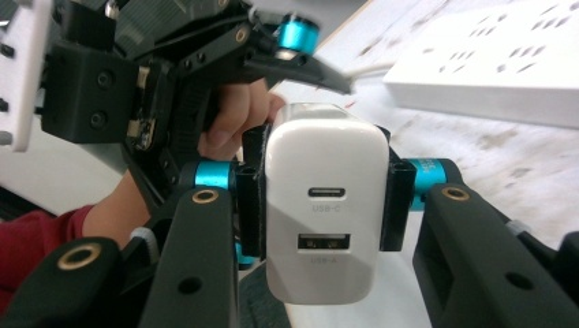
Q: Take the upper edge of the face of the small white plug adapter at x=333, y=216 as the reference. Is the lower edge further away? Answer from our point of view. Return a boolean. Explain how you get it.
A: Normal (right, down, forward): [-0.02, 0.25, -0.97]
Result: true
